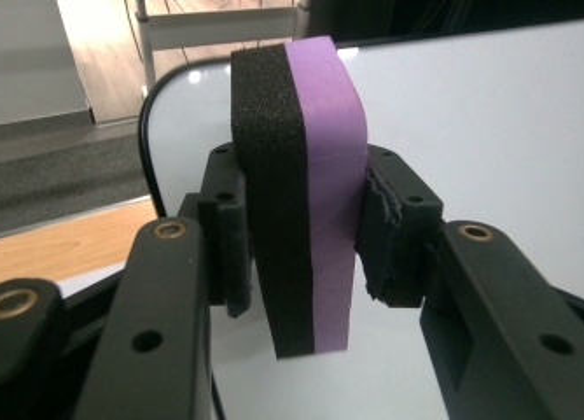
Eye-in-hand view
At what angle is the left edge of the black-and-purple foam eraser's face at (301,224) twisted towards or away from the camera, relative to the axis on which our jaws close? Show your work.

Normal (right, down, forward): x=0.12, y=0.54, z=-0.84
Line between the fingertips: x=1.00, y=0.00, z=0.04
Result: 5 deg towards.

